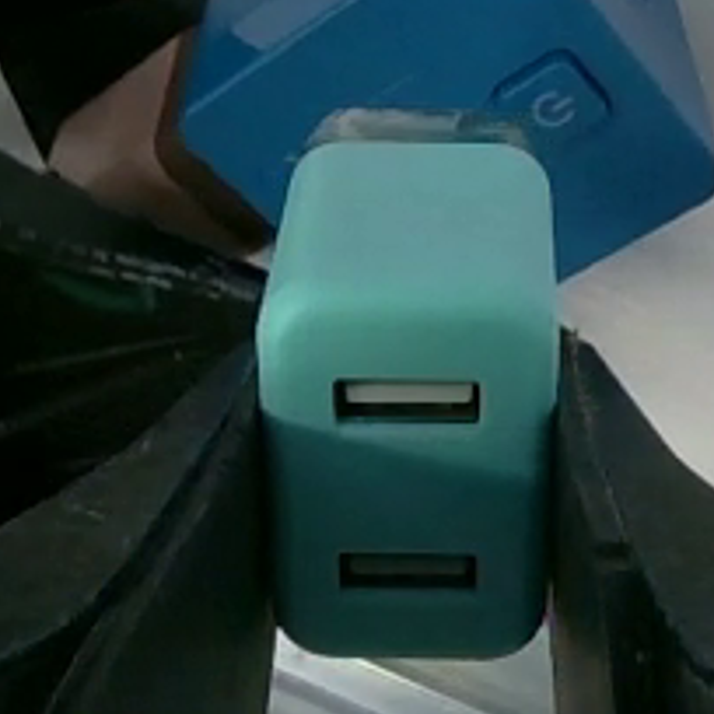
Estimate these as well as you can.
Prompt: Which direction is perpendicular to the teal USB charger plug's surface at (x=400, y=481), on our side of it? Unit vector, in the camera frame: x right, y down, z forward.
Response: (-0.07, 0.51, -0.86)

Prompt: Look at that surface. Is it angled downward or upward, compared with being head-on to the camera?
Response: down

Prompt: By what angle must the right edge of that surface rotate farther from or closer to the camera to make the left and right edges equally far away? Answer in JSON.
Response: {"turn": "farther", "degrees": 3}

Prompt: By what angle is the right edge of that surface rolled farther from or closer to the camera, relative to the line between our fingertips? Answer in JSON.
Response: {"direction": "farther", "degrees": 1}

